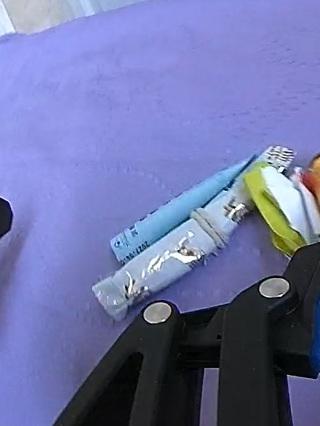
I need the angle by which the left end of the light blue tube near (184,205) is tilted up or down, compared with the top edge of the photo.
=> 35 degrees down
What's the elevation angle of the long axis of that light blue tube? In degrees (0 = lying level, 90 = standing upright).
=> 2 degrees
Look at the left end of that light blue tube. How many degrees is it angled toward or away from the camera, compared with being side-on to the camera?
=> 5 degrees away
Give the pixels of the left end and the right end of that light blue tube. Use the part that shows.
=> (114,255) and (256,156)
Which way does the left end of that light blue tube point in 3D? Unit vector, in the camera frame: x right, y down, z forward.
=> (-0.82, 0.55, 0.15)
